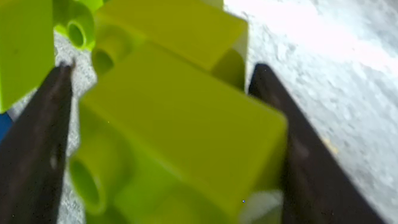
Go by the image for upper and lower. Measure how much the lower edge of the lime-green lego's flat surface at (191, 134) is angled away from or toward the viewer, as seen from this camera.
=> toward by 37°
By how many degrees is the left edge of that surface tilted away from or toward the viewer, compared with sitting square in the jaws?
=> away by 2°
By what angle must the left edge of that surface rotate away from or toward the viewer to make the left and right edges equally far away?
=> turn it away from the viewer by 2°
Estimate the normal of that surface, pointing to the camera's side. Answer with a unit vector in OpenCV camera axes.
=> x=0.03, y=-0.63, z=-0.78
